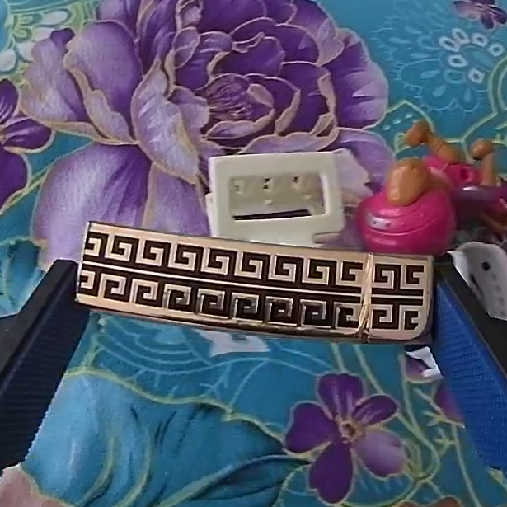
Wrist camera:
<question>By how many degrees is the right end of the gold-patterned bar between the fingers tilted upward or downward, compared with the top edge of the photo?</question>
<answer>downward by 8 degrees</answer>
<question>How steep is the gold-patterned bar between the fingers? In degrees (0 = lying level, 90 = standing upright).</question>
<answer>3 degrees</answer>
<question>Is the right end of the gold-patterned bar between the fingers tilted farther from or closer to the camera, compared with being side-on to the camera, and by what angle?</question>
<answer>0 degrees</answer>
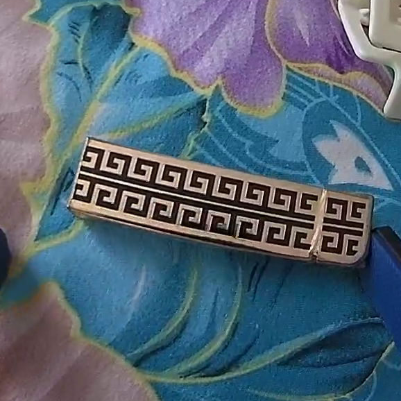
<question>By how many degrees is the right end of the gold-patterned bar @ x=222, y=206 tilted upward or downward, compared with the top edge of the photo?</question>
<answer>downward by 13 degrees</answer>
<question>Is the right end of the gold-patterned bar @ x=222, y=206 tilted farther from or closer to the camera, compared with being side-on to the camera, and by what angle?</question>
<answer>farther from the camera by 6 degrees</answer>
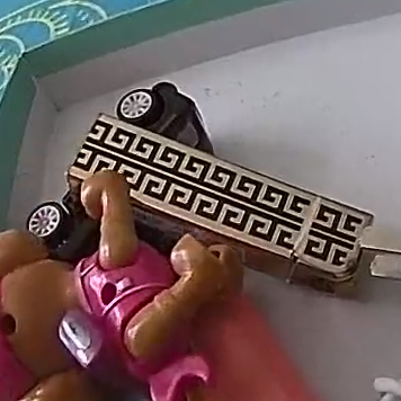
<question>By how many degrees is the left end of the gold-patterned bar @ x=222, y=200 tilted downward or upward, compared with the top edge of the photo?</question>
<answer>upward by 26 degrees</answer>
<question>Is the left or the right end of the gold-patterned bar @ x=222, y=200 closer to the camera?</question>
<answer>the right end</answer>
